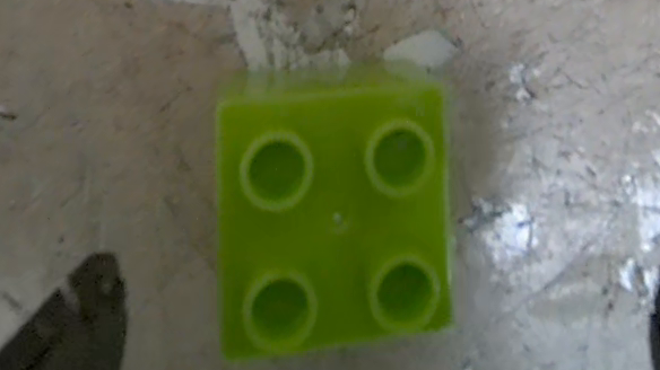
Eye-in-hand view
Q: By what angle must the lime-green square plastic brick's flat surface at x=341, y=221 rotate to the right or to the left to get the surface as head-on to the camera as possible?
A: Turn it 6 degrees to the left
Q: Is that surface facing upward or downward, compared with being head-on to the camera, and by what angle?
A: 18 degrees downward
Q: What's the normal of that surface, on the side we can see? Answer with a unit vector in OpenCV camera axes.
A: (0.08, 0.27, -0.96)
